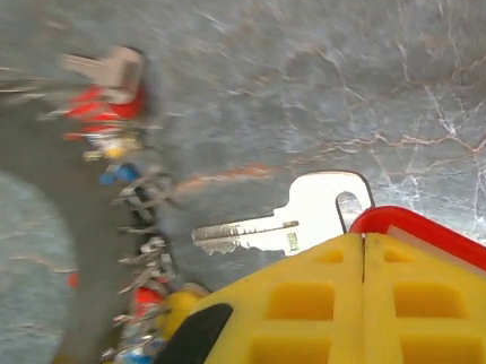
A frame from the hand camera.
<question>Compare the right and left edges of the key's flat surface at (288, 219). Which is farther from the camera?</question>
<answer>The left edge</answer>
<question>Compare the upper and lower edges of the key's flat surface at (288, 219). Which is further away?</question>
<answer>The lower edge</answer>
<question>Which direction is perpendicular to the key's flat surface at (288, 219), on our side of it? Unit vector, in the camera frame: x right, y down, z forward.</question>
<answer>(-0.60, 0.31, -0.74)</answer>
